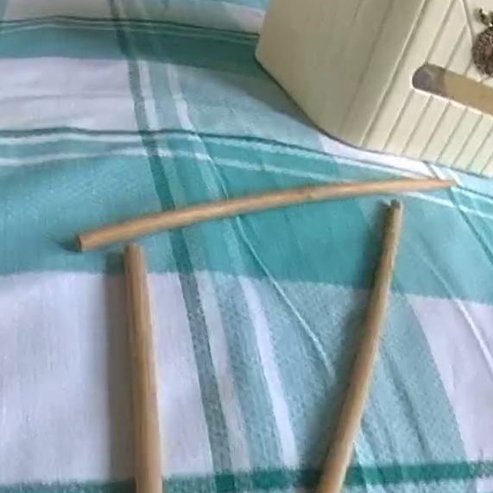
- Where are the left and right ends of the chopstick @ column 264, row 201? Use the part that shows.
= column 76, row 242 and column 454, row 182
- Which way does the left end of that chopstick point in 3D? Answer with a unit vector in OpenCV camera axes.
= (-0.80, 0.20, -0.57)
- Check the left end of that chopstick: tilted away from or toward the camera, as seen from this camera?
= toward
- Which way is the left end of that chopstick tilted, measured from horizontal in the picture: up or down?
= down
